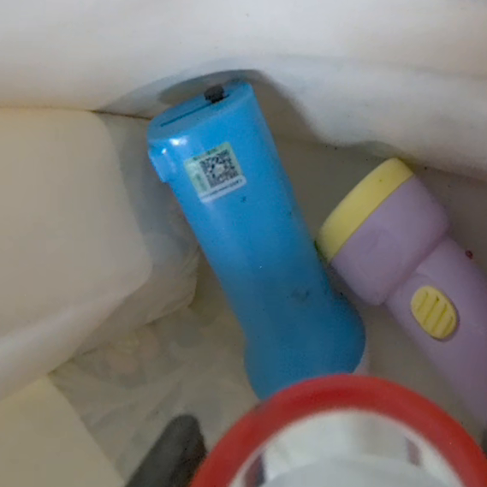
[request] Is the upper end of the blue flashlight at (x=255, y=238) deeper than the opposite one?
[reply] no
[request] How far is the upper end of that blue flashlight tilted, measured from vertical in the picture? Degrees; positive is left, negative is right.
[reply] 21
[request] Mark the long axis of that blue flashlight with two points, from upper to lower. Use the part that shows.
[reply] (x=199, y=92) and (x=315, y=393)
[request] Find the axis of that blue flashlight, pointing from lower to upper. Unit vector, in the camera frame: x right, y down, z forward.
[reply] x=-0.35, y=-0.79, z=-0.50
